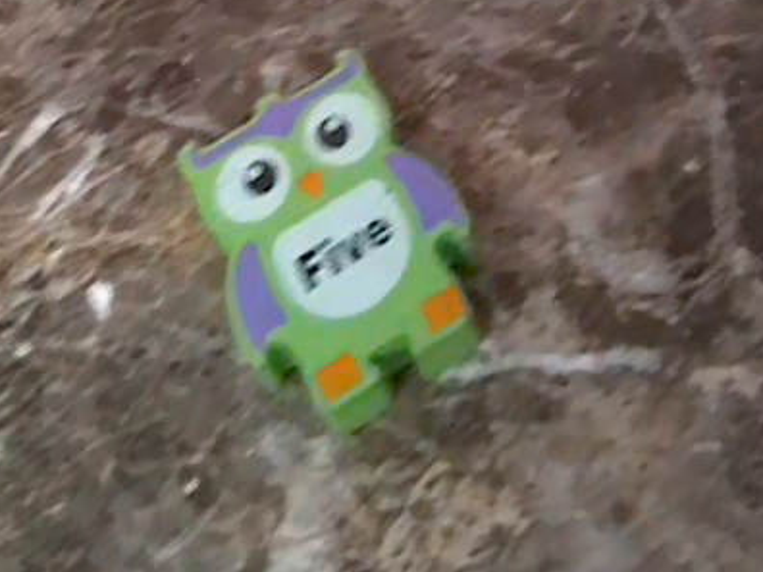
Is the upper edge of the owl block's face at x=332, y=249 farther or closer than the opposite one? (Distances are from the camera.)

Farther

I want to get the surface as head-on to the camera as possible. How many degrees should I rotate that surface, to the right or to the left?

Turn it right by 12°

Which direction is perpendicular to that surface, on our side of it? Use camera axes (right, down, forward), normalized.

x=-0.16, y=-0.33, z=-0.93

